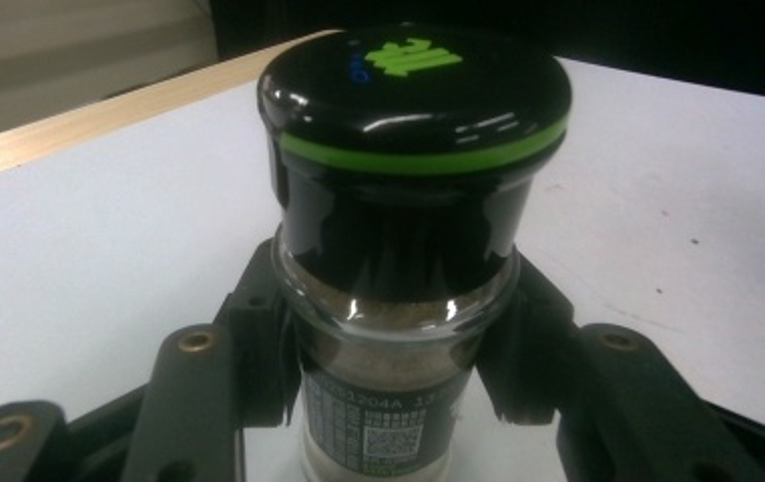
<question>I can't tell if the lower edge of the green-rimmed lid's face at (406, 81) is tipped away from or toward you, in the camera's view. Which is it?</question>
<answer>toward me</answer>
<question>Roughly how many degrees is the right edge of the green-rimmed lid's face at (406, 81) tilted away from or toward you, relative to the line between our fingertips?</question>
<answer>toward me by 1°</answer>
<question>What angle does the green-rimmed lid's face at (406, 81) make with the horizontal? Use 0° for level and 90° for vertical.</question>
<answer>5°</answer>
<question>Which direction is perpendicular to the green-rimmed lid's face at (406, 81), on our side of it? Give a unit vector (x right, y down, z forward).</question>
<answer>x=0.05, y=-0.71, z=-0.71</answer>
